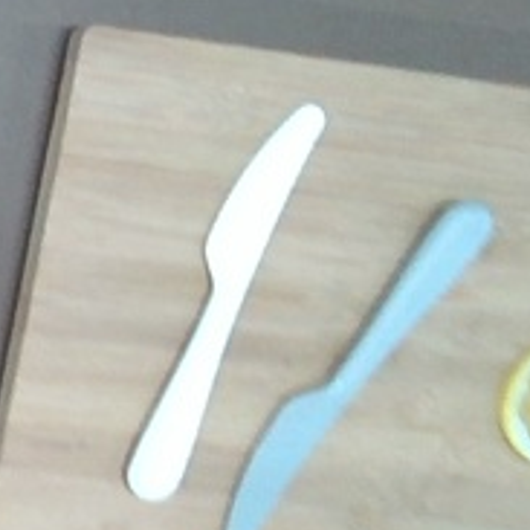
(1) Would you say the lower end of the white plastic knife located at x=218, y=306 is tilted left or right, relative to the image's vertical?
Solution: left
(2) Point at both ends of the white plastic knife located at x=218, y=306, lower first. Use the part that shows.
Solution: x=147, y=501 and x=292, y=99
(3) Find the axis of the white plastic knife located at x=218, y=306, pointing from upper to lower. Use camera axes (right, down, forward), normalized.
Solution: (-0.30, 0.95, -0.02)
